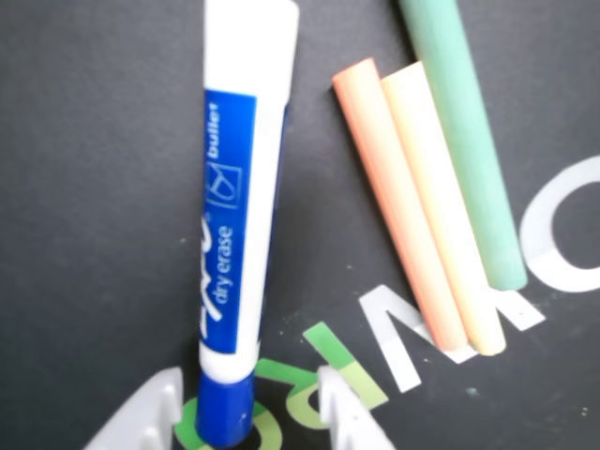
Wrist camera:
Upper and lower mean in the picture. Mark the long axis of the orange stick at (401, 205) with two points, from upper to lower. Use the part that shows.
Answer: (351, 66) and (453, 349)
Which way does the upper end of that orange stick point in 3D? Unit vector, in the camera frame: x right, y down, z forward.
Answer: x=-0.41, y=-0.86, z=-0.31
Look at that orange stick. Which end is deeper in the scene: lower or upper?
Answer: lower
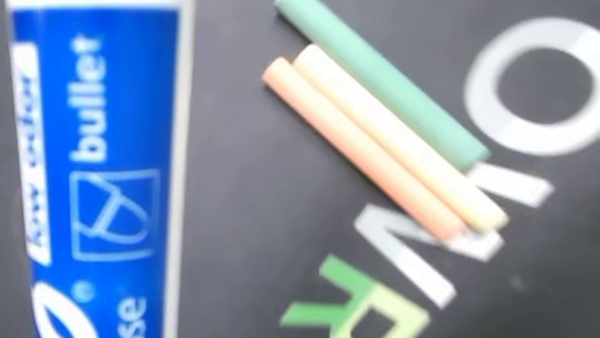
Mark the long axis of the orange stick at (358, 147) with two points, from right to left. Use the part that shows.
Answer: (454, 236) and (269, 65)
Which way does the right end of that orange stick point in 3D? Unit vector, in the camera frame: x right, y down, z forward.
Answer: x=0.71, y=0.71, z=0.04
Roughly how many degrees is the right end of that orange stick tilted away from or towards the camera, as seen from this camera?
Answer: away by 5 degrees
